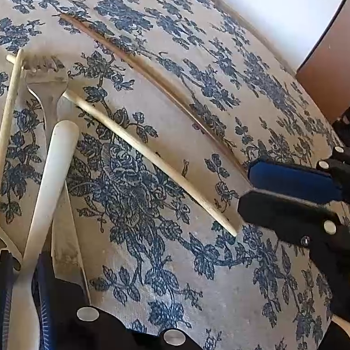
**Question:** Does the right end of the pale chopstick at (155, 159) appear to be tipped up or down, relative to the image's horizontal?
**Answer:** Down.

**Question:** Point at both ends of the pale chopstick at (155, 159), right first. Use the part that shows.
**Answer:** (237, 235) and (65, 91)

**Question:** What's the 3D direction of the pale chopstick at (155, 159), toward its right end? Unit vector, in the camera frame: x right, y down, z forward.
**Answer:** x=0.77, y=0.63, z=0.11

